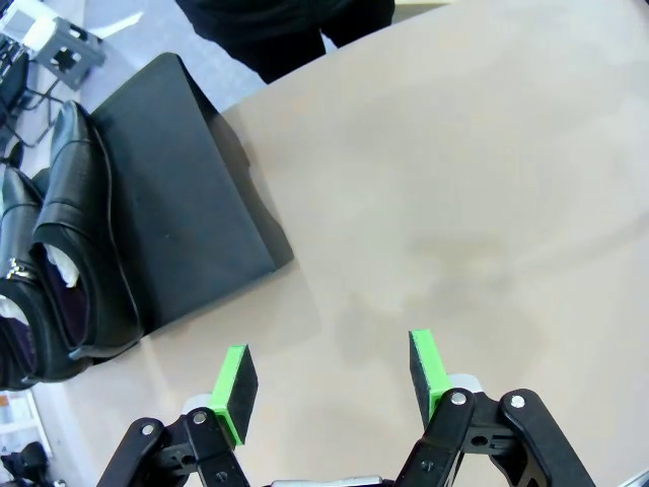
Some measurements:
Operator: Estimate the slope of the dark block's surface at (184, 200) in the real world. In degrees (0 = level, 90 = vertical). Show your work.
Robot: Normal (right, down, forward): [-0.17, 0.12, -0.98]
Up: [-0.27, -0.12, -0.95]
Result: 15 degrees.
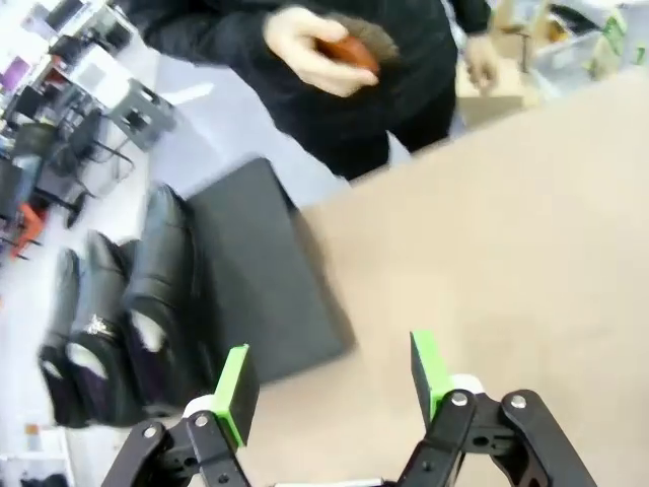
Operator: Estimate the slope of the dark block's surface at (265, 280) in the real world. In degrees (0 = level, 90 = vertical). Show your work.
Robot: Normal (right, down, forward): [-0.32, -0.11, -0.94]
Up: [-0.39, -0.34, -0.86]
Result: 15 degrees.
